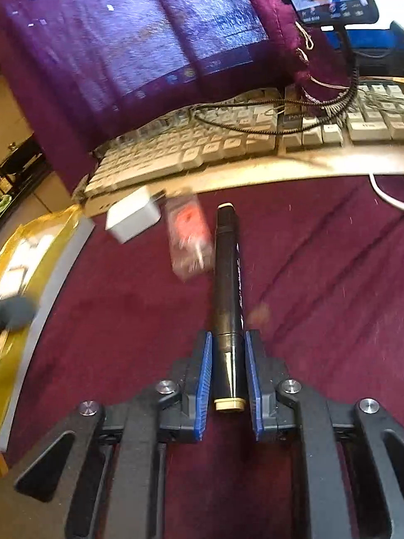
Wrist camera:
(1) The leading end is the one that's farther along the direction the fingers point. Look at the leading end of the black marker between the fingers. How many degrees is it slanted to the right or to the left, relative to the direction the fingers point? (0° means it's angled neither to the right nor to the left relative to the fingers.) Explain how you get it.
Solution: Ends: upper [226, 203]; lower [229, 411]
Axis, lower to upper (right, down, forward): (0.06, -0.73, 0.68)
Fingers: (0.09, -0.25, 0.96)
Result: 1° left
